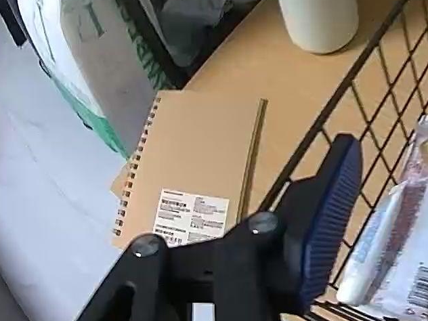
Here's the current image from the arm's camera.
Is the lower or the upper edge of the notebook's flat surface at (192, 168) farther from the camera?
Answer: upper
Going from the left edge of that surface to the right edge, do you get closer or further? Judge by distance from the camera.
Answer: closer
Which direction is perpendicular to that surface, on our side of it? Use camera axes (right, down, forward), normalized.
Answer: [-0.37, -0.45, -0.81]
